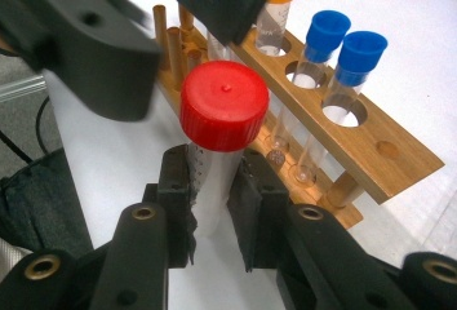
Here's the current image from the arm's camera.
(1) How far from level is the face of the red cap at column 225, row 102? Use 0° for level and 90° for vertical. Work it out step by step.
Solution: Normal (right, down, forward): [0.16, -0.48, -0.86]
Up: [0.11, -0.53, -0.84]
Result: 5 degrees
